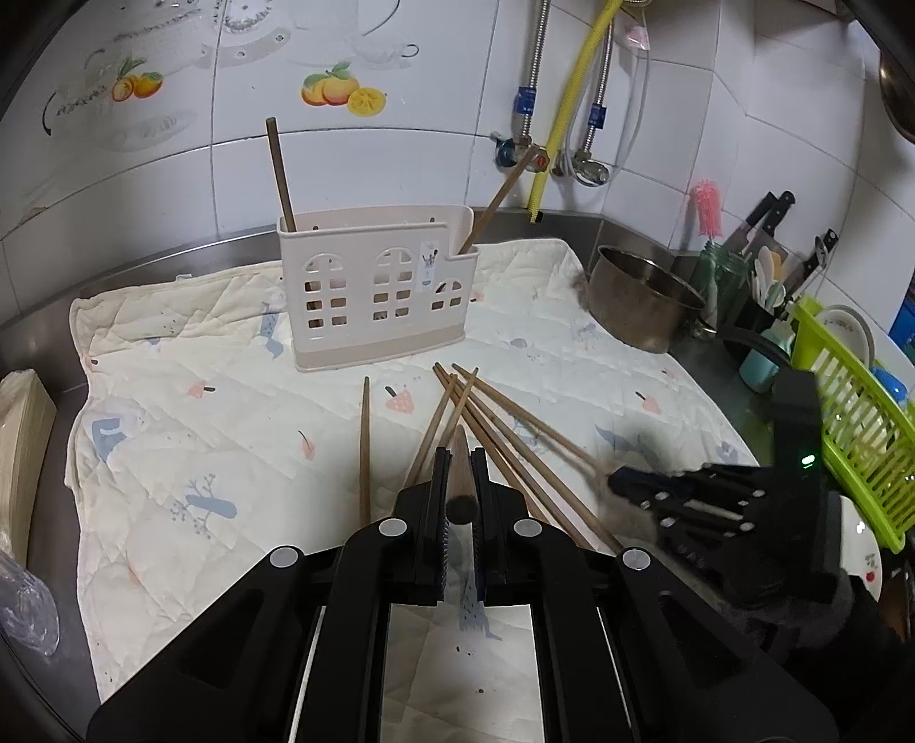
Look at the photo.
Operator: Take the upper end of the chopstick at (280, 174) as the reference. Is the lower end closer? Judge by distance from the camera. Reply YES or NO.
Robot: NO
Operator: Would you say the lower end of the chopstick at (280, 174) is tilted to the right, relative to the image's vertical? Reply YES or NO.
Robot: YES
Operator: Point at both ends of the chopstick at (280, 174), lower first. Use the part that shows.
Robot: (292, 232) and (270, 117)
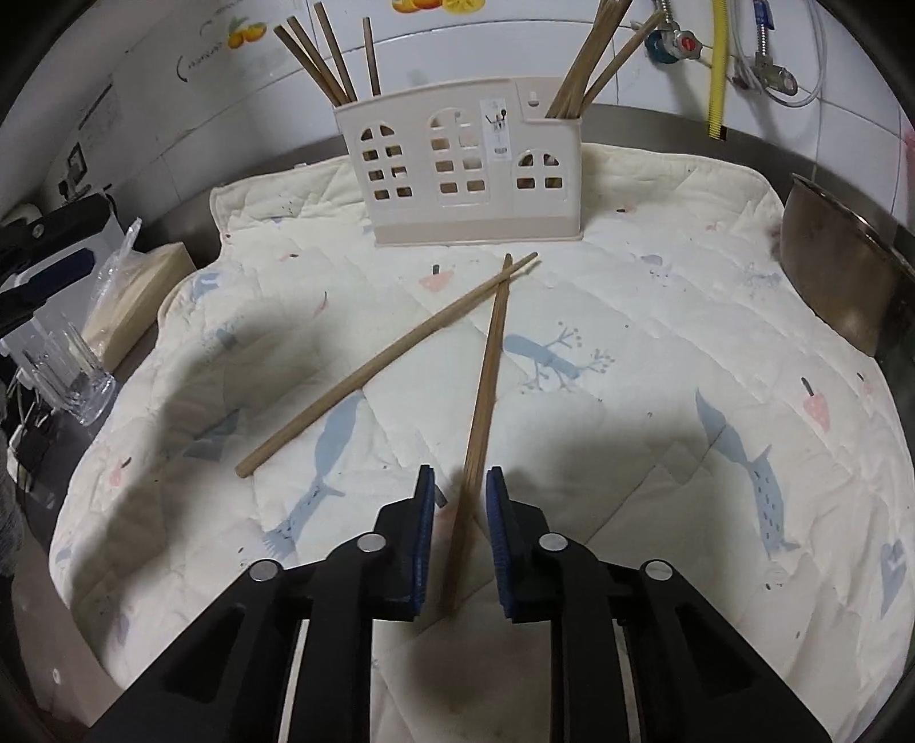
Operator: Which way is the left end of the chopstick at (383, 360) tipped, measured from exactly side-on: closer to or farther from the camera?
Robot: closer
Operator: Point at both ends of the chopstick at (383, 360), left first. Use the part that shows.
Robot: (237, 475) and (538, 255)
